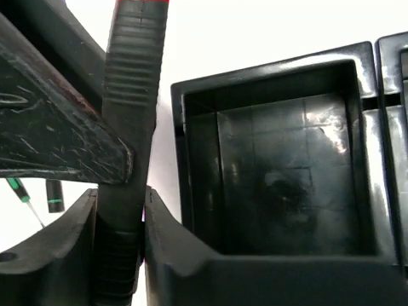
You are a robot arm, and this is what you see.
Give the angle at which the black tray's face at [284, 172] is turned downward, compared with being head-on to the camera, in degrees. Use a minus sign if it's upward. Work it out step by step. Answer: Normal (right, down, forward): x=-0.32, y=-0.05, z=-0.95
Result: 0
